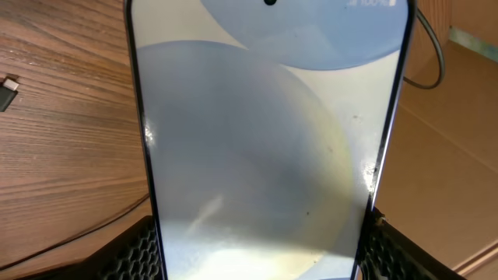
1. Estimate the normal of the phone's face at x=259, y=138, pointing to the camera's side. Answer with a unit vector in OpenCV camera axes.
[-0.02, 0.35, -0.94]
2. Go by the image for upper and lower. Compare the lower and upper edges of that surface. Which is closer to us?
Upper
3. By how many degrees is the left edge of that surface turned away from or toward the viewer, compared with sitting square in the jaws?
1° away
